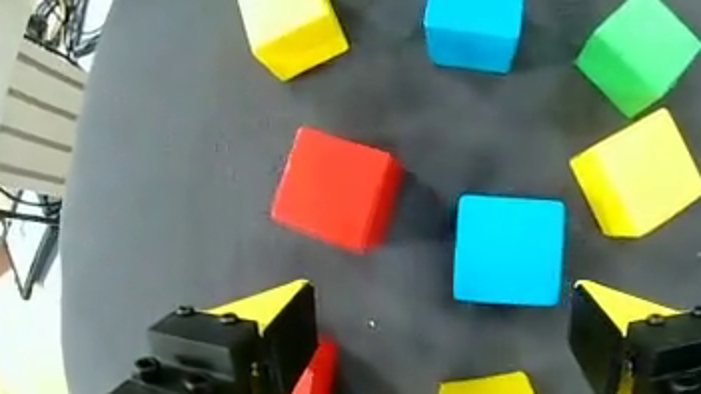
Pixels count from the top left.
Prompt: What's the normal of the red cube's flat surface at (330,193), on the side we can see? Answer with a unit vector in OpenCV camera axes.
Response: (-0.26, -0.08, -0.96)

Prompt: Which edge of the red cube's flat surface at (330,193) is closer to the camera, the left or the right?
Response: right

